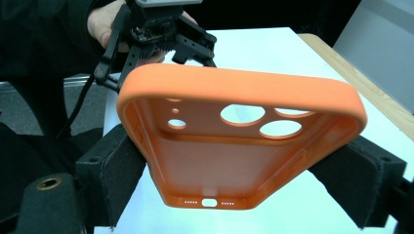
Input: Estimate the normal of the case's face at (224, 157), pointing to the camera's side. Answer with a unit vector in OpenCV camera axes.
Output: (-0.04, 0.81, -0.58)
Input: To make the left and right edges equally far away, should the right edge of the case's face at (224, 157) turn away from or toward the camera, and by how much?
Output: 0 deg.
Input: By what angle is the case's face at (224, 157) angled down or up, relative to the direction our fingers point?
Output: Down by 36 deg.
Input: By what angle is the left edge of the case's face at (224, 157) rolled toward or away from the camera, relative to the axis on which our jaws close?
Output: Away by 2 deg.
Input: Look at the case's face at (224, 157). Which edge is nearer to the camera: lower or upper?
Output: Upper.
